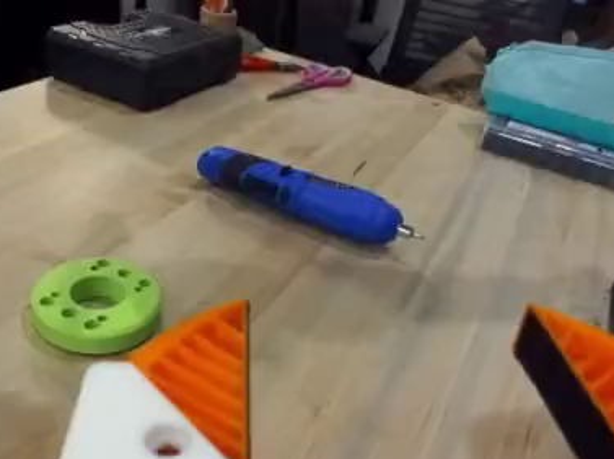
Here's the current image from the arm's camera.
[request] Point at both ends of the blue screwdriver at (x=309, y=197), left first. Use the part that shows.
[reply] (x=199, y=157) and (x=422, y=238)
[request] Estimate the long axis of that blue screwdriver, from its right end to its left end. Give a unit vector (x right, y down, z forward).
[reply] x=-0.89, y=-0.34, z=0.30
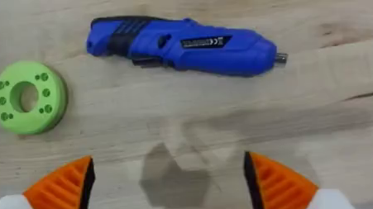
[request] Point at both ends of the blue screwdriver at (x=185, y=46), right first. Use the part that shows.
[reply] (x=286, y=63) and (x=86, y=30)
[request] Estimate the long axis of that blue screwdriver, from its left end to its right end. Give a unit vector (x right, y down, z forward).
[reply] x=0.97, y=0.20, z=-0.16
